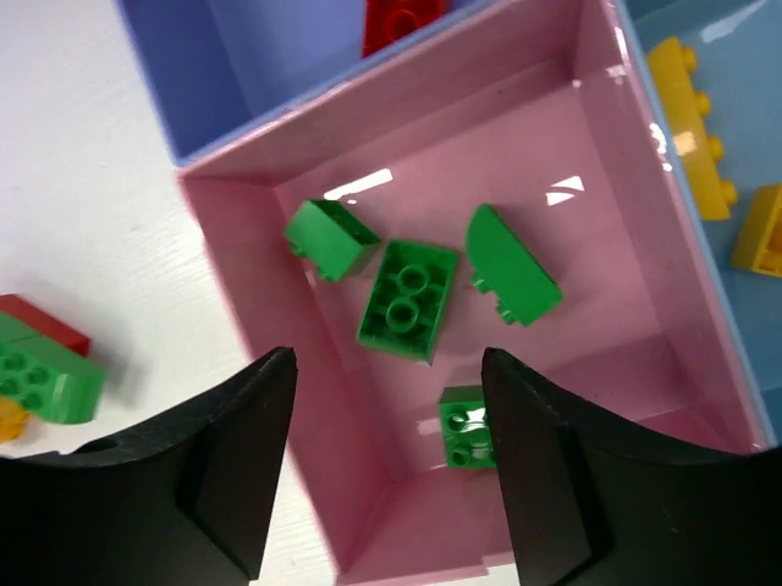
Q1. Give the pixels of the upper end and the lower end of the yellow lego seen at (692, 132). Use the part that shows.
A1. (664, 41) and (719, 220)

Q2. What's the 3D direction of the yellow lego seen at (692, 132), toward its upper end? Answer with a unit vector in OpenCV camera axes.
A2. [-0.33, -0.94, -0.06]

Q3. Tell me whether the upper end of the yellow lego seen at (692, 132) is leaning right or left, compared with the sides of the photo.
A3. left

